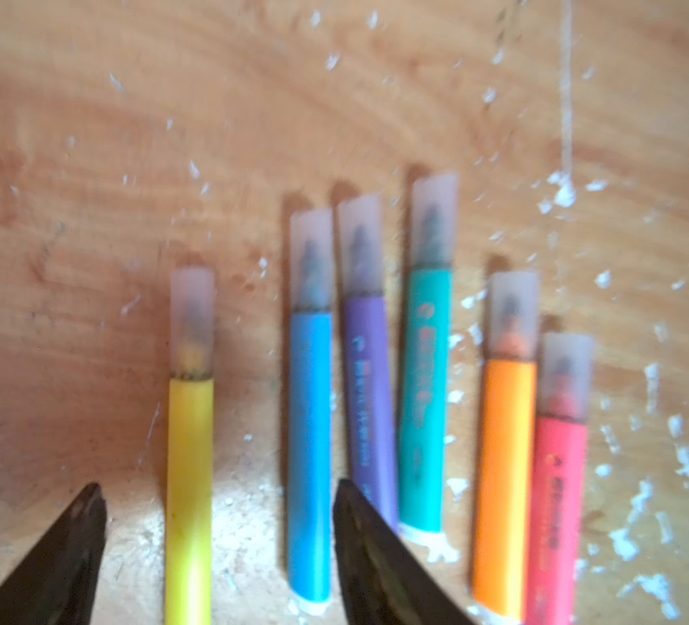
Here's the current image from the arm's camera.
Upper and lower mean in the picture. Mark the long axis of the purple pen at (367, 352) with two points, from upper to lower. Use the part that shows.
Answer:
(358, 197) and (377, 526)
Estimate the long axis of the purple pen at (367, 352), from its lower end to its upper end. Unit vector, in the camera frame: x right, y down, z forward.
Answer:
[-0.05, -1.00, 0.02]
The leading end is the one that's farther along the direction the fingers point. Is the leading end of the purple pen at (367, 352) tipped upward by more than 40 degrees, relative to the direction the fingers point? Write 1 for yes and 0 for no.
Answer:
1
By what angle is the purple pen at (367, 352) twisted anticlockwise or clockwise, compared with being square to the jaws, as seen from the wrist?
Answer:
2 degrees anticlockwise.
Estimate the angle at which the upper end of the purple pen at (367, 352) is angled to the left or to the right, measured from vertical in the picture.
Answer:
3 degrees to the left.
